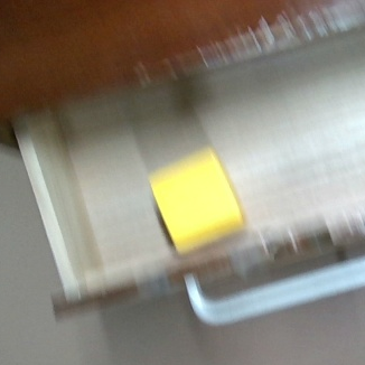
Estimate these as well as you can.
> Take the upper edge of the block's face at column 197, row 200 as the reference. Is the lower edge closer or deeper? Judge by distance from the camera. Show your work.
Normal (right, down, forward): (-0.25, -0.20, -0.95)
Result: Closer.
